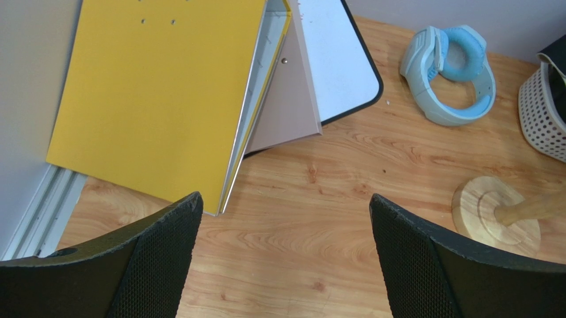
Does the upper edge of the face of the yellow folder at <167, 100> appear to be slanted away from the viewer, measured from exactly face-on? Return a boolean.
True
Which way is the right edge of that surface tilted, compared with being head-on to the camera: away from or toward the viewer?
Toward.
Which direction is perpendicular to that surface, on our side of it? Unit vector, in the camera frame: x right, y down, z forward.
(-0.34, -0.10, -0.93)
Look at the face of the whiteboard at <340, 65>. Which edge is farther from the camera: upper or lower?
Upper.
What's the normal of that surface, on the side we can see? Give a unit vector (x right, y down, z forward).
(-0.30, -0.12, -0.95)
